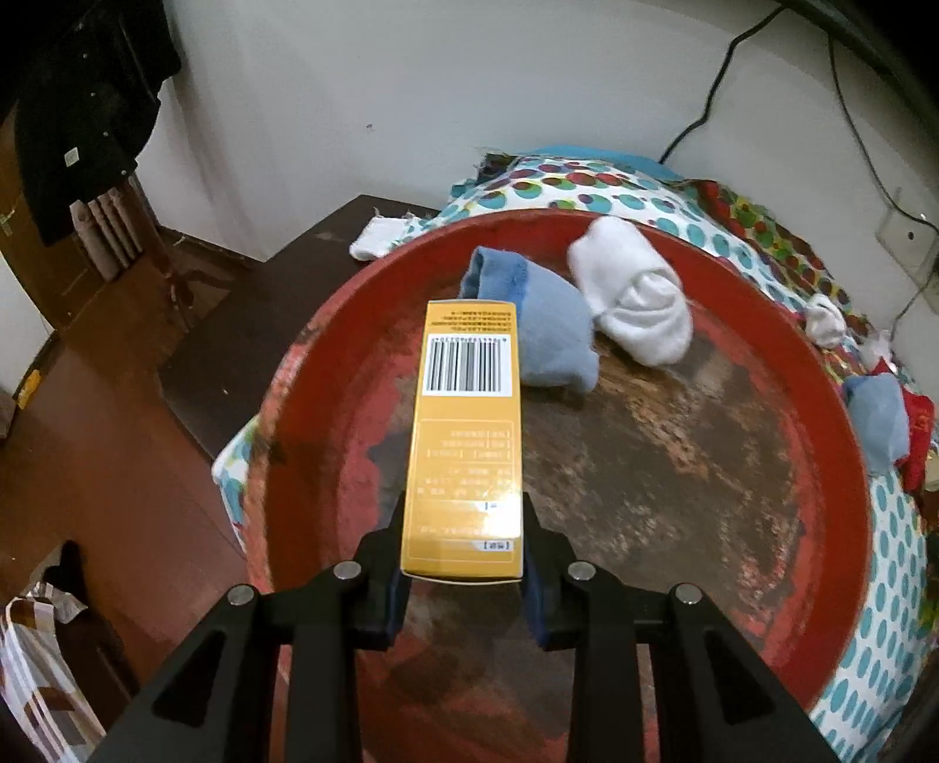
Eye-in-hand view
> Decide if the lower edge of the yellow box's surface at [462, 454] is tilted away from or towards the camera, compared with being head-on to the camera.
Towards the camera
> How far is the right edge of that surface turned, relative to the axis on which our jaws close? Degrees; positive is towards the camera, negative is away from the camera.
3
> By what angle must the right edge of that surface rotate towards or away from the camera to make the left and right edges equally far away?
Turn it 2° away from the camera
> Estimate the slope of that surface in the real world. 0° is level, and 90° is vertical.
5°
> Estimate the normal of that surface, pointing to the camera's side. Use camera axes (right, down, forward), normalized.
(-0.02, -0.49, -0.87)
